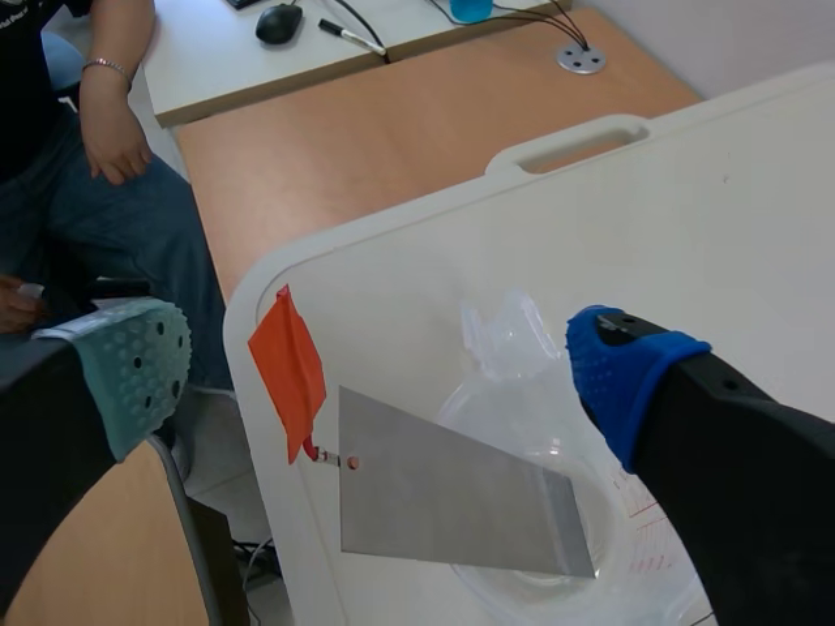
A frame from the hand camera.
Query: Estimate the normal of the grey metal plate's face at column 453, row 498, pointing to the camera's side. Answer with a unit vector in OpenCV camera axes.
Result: [0.78, -0.43, -0.46]
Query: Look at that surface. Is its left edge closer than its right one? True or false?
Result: true
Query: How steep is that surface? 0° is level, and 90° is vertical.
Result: 54 deg
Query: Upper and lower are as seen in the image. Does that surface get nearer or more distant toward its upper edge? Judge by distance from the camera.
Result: more distant
